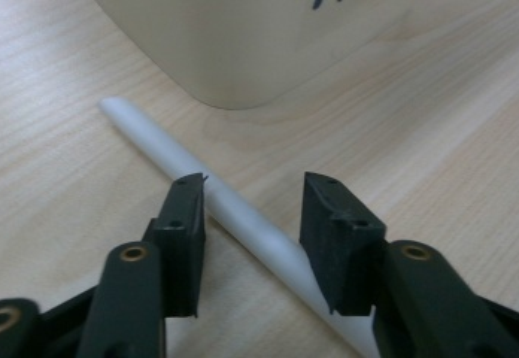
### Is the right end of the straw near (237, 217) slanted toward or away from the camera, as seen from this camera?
Toward

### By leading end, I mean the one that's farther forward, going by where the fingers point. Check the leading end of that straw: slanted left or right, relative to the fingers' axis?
Left

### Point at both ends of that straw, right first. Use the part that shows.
(380, 355) and (108, 92)

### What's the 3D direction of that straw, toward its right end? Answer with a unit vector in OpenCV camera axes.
(0.72, 0.64, -0.28)

